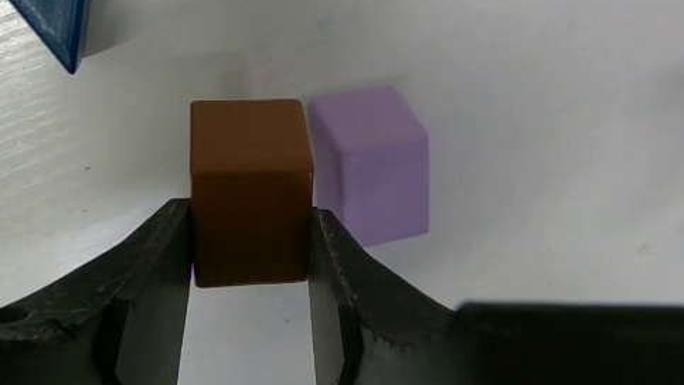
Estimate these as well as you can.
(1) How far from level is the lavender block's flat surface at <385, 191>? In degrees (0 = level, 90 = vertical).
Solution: 1°.
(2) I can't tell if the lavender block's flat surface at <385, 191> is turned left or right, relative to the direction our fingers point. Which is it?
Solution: Right.
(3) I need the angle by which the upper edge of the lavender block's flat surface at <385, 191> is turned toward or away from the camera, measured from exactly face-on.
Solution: 24° toward.
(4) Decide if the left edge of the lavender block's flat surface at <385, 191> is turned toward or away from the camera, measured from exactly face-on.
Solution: Toward.
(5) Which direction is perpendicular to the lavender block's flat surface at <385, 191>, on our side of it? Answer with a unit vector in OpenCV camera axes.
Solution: [0.35, 0.38, -0.86]
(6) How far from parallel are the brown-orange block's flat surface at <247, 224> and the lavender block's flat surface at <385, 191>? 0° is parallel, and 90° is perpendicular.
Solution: 10°.
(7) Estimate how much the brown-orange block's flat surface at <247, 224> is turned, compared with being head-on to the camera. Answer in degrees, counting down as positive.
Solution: 33
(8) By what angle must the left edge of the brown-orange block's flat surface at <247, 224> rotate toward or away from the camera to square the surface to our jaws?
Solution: Turn it 7° away from the camera.
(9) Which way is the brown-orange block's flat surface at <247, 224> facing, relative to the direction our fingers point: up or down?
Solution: Up.
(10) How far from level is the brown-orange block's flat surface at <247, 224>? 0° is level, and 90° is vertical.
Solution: 11°.
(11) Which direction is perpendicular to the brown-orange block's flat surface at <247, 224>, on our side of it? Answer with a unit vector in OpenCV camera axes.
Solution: [0.22, 0.50, -0.84]
